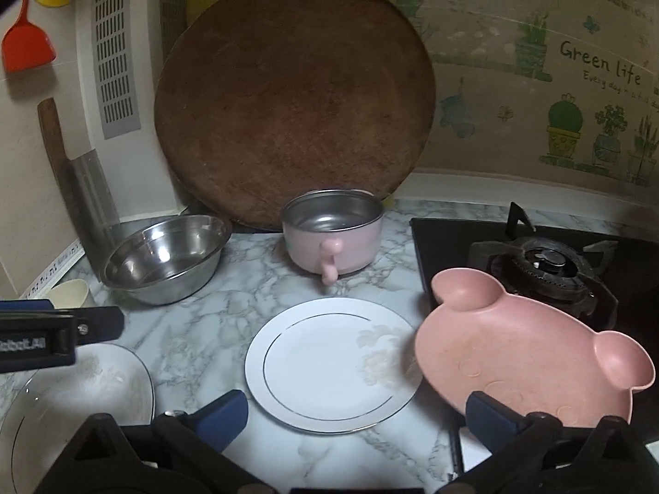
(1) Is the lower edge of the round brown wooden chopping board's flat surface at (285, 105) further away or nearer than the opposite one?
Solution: Further away.
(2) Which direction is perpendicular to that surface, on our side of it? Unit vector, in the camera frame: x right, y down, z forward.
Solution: x=0.02, y=0.53, z=-0.85
